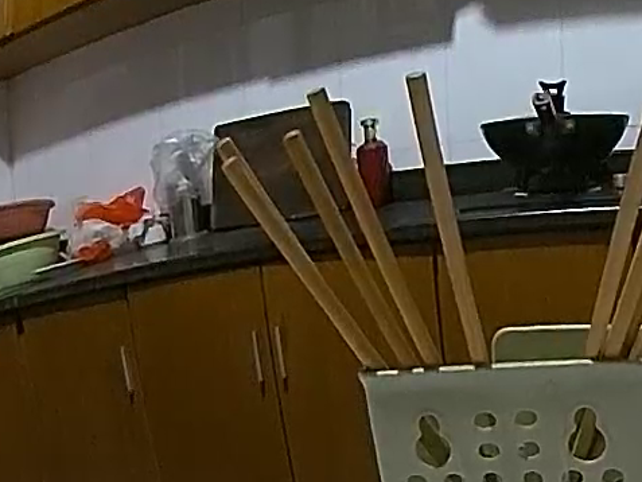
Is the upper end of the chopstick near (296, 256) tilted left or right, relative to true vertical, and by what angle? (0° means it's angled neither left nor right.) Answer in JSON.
{"direction": "left", "degrees": 28}
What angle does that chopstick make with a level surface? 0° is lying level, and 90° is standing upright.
60 degrees.
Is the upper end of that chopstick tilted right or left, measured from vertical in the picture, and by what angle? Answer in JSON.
{"direction": "left", "degrees": 35}
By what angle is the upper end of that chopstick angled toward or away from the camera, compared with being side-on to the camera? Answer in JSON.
{"direction": "toward", "degrees": 16}
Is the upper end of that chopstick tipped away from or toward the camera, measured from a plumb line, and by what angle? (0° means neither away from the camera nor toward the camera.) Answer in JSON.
{"direction": "toward", "degrees": 13}
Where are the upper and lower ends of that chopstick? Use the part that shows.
(218, 142) and (377, 369)
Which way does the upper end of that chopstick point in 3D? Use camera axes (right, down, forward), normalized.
x=-0.56, y=-0.78, z=-0.27
